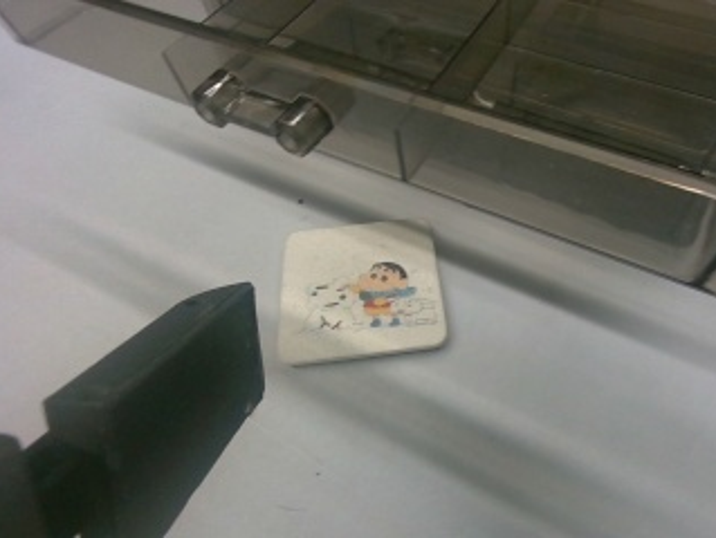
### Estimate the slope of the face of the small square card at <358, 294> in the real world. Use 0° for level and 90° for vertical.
1 deg

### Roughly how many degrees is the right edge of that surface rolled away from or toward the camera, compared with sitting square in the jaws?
toward the camera by 1 deg

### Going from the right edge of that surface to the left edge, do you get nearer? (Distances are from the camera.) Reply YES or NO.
NO

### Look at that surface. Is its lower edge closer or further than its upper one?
closer

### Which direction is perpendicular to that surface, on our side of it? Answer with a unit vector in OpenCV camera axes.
(-0.16, -0.59, -0.79)

